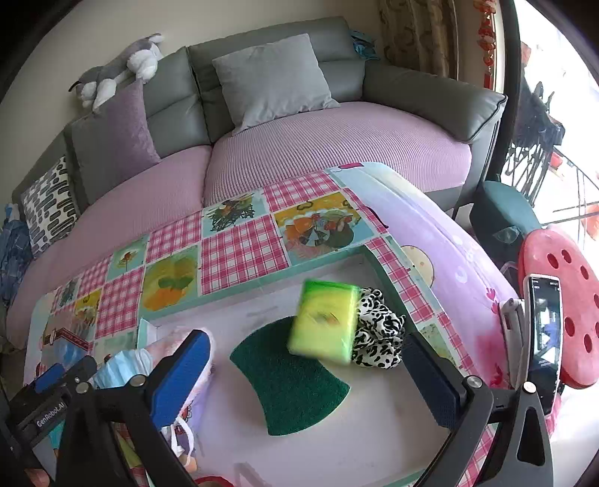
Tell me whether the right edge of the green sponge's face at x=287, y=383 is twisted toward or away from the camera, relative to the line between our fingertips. toward the camera
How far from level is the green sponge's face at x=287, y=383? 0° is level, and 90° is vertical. 2 degrees
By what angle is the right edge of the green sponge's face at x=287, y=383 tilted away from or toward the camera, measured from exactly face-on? 14 degrees toward the camera
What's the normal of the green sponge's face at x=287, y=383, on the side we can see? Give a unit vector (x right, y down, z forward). (-0.19, -0.65, -0.73)
